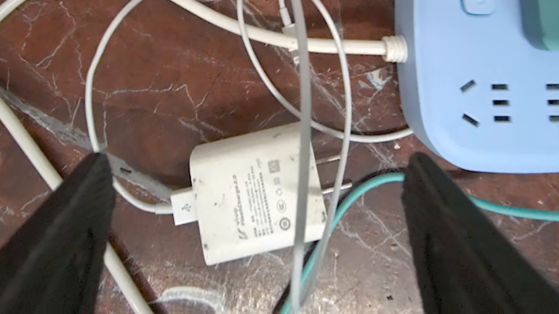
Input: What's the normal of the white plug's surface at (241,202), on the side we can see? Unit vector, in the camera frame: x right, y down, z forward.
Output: (0.02, 0.28, -0.96)
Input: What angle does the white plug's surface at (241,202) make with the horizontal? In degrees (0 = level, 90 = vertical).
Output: 1 degree
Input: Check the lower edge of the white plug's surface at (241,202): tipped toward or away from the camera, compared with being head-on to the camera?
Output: away from the camera
